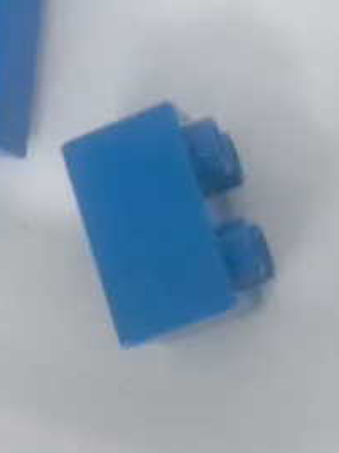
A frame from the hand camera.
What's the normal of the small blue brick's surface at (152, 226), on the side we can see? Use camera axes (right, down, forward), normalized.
(-0.18, -0.06, -0.98)
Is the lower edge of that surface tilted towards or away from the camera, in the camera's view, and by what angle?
3° towards
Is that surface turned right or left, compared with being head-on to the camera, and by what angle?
11° left
